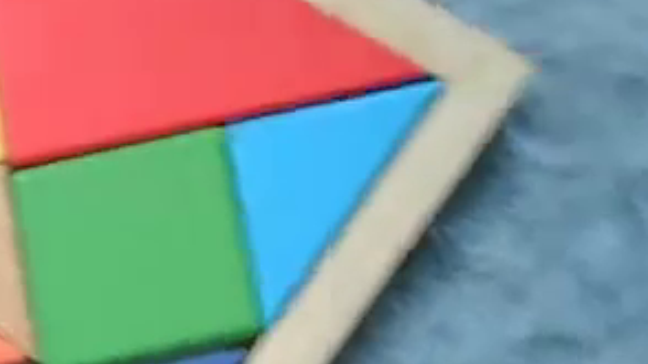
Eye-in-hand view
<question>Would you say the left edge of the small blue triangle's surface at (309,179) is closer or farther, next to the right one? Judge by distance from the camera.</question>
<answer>Closer</answer>
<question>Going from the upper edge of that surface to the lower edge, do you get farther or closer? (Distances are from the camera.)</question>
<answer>Closer</answer>
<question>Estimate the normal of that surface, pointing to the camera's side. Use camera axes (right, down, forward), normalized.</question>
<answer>[0.22, -0.24, -0.94]</answer>
